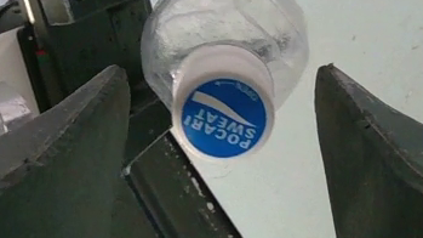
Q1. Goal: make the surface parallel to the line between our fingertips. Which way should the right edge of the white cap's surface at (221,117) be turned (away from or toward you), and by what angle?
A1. Turn it away from me by 5°

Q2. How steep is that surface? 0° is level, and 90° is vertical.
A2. 40°

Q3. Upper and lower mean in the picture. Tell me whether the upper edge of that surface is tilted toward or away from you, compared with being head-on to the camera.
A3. Toward

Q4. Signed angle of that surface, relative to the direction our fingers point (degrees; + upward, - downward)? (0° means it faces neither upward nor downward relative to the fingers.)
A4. 36

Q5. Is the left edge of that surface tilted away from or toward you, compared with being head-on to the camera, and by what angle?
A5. Away by 6°

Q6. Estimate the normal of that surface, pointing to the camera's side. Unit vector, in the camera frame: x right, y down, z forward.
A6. (-0.11, 0.44, -0.89)

